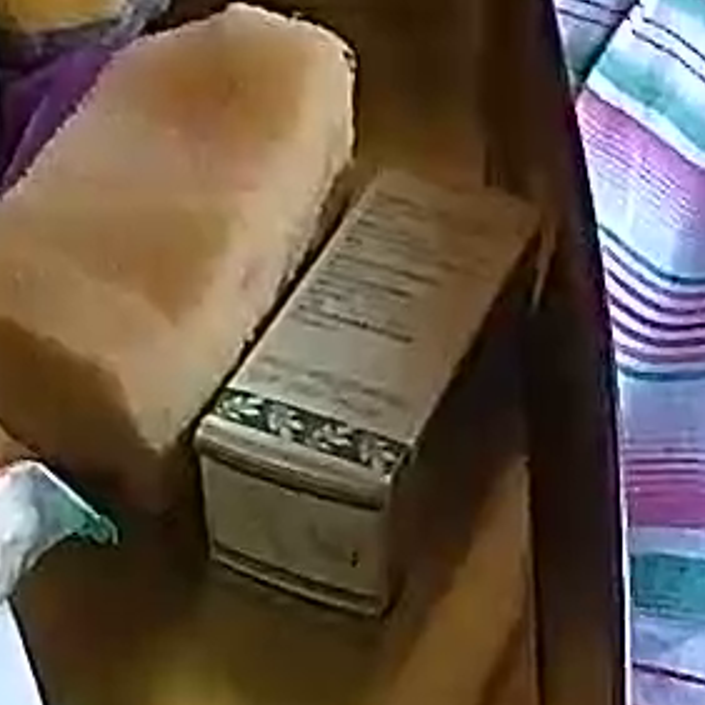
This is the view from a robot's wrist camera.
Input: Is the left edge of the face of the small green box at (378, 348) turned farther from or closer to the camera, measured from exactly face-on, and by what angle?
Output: Closer to the camera by 2°.
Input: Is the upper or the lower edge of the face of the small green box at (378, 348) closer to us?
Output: The lower edge.
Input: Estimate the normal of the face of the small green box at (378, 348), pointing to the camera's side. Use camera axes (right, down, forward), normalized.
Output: (0.01, -0.72, -0.70)
